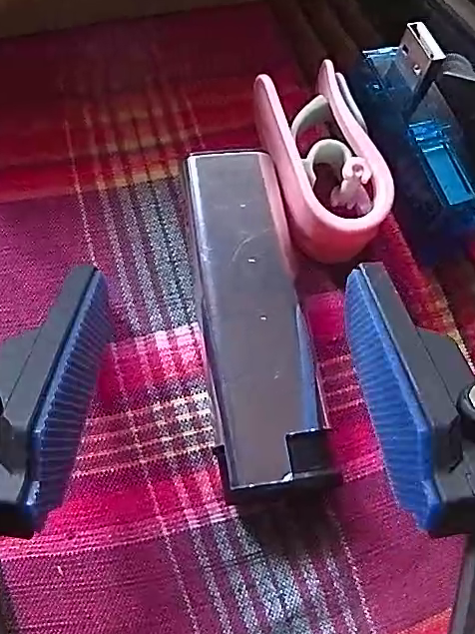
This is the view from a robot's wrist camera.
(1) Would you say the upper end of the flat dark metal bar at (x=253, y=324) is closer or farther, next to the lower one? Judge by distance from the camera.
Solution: farther
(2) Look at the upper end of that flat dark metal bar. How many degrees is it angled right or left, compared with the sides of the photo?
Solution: 9° left
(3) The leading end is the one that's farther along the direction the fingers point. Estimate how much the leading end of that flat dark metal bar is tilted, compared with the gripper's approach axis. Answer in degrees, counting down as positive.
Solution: -38
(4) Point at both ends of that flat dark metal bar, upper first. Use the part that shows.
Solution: (x=226, y=148) and (x=280, y=497)
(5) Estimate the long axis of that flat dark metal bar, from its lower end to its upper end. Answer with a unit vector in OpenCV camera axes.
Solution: [-0.14, -0.94, 0.31]
